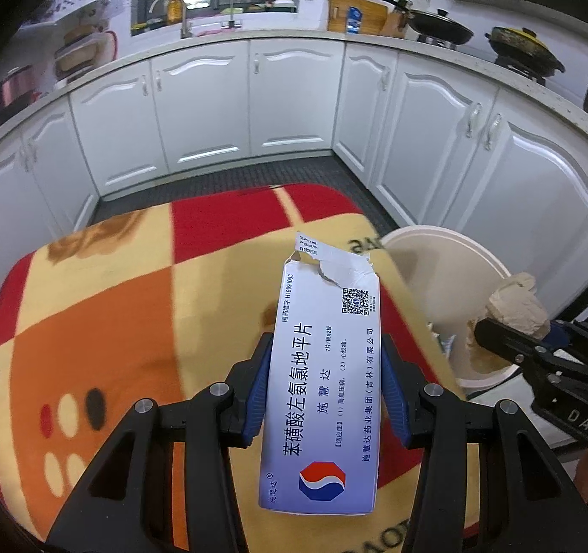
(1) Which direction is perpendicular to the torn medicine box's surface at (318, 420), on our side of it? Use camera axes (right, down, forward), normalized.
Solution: [0.06, -0.52, -0.85]
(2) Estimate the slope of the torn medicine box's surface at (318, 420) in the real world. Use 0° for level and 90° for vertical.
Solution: 8°
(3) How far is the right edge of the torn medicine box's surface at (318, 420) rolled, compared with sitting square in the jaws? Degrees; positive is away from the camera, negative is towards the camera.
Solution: 8
